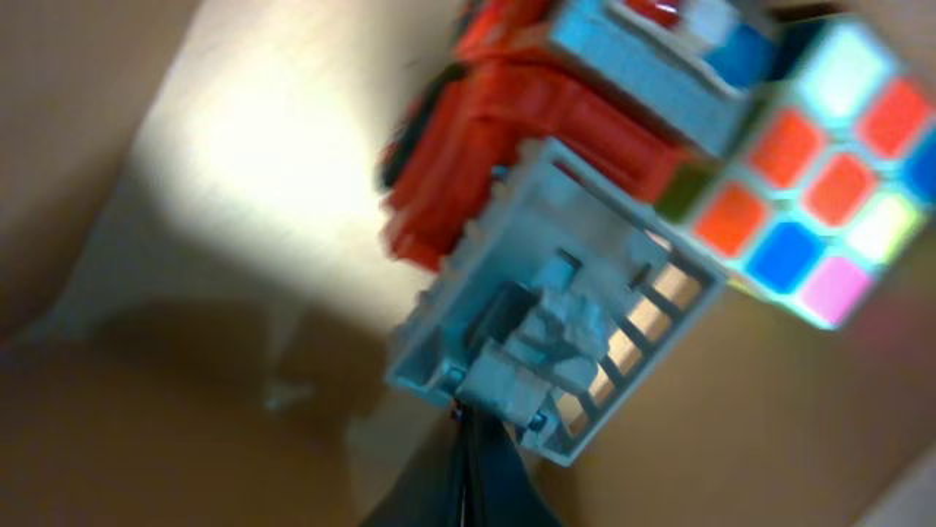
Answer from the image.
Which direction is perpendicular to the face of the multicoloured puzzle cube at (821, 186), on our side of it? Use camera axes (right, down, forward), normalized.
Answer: [0.15, 0.29, -0.95]
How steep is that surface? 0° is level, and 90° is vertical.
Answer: 2°
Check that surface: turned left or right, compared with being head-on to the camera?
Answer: right
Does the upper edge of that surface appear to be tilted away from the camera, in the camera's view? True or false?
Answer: false
